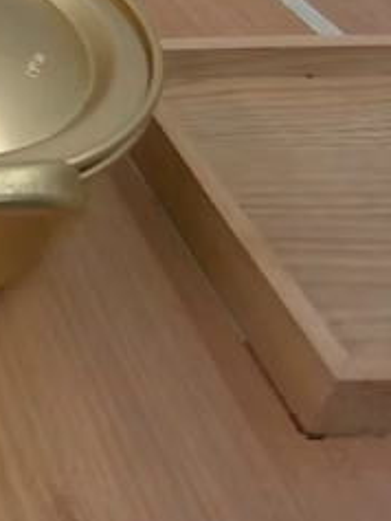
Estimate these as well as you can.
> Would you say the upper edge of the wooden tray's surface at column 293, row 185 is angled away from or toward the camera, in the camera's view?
Away
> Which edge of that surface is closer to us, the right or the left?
Left
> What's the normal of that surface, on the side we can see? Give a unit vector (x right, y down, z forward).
(0.29, -0.68, -0.67)
